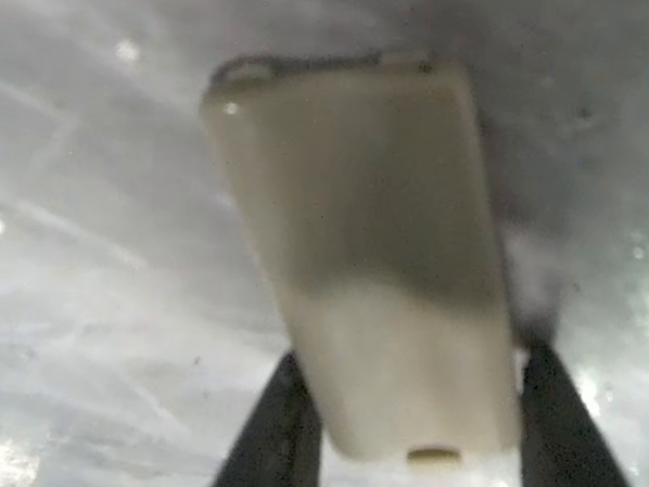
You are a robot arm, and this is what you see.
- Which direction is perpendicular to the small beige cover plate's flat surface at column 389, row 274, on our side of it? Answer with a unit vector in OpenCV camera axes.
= (-0.08, 0.79, -0.61)
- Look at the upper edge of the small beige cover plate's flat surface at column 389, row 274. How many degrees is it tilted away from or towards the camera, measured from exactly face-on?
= 54° towards the camera
